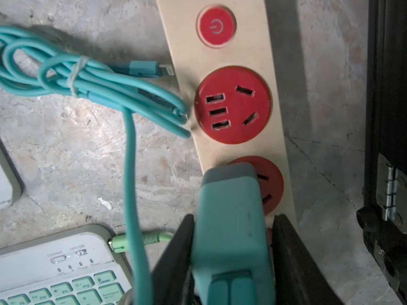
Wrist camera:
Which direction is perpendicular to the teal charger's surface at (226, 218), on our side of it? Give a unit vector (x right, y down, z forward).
x=-0.17, y=-0.79, z=-0.59
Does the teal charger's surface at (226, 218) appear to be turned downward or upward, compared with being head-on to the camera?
Upward.
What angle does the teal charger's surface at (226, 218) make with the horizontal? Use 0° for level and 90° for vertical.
83 deg.
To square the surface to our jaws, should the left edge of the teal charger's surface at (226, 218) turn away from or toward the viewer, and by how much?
Turn it 7 deg toward the viewer.
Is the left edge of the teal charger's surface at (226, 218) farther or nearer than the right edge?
Farther.
